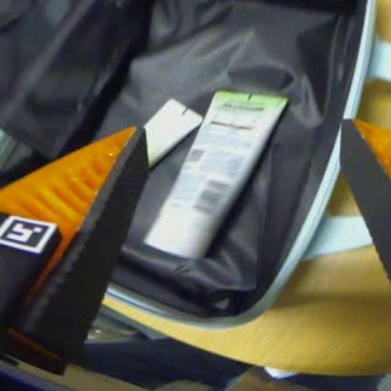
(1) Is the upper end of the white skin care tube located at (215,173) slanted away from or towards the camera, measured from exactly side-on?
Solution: Away from the camera
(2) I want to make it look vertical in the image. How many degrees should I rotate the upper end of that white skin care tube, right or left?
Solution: Turn it left by 26 degrees
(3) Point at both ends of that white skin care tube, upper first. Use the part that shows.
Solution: (254,87) and (173,256)
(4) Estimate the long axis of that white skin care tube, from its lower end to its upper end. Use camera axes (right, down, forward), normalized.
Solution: (0.38, -0.92, 0.10)
